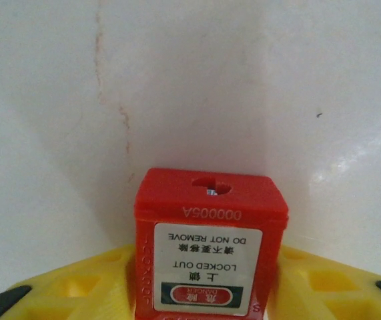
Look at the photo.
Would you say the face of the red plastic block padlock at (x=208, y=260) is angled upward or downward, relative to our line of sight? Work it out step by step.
Normal (right, down, forward): (-0.02, 0.33, -0.94)
Result: Down
